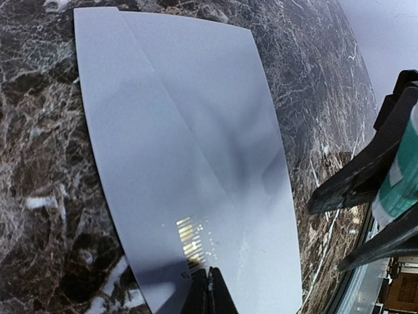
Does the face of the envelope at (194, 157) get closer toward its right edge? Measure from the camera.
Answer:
no
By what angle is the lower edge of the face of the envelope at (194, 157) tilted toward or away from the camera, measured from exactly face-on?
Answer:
6 degrees toward
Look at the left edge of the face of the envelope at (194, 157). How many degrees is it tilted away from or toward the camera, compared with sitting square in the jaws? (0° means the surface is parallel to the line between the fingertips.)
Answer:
37 degrees toward
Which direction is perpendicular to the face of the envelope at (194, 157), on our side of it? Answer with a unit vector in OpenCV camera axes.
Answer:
(0.61, -0.08, -0.79)
